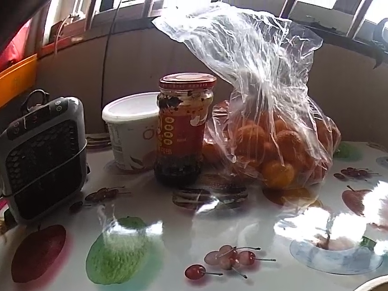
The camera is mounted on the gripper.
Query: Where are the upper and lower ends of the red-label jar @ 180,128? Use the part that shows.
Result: 192,72 and 174,185
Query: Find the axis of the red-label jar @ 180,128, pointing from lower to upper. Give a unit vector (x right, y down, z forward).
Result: (0.09, -0.91, -0.40)
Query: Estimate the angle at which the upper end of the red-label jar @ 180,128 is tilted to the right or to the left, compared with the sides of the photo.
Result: to the right by 9°
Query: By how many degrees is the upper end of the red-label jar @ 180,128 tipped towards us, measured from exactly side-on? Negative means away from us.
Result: 21
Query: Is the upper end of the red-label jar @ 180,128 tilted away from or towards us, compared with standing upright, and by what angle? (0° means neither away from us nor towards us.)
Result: away from us by 1°
